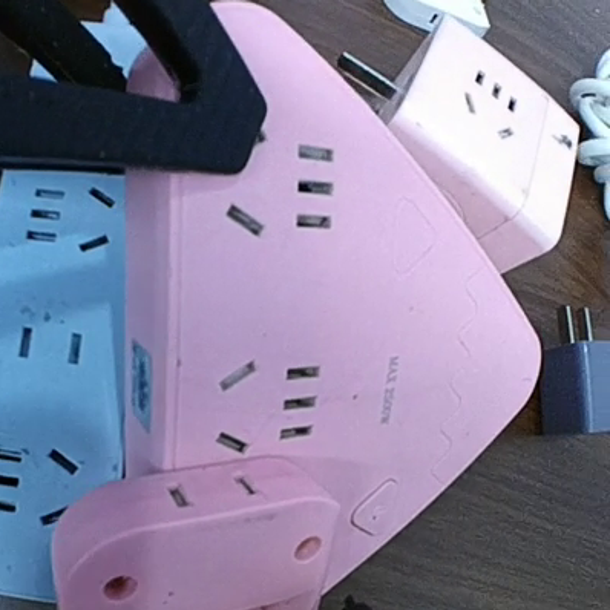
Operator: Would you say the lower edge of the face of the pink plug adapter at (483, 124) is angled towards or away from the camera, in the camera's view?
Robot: towards the camera
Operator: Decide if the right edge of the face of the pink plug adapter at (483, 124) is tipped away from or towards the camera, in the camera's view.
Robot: away from the camera
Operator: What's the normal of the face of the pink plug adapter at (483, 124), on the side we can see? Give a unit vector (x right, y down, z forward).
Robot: [0.34, -0.24, -0.91]
